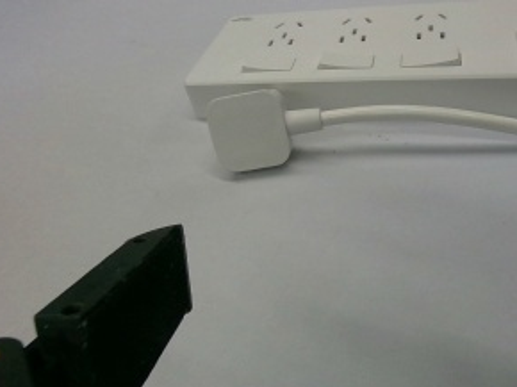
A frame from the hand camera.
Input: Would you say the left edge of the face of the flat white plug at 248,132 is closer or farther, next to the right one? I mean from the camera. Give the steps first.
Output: Normal (right, down, forward): (-0.17, 0.36, -0.92)
Result: Farther.
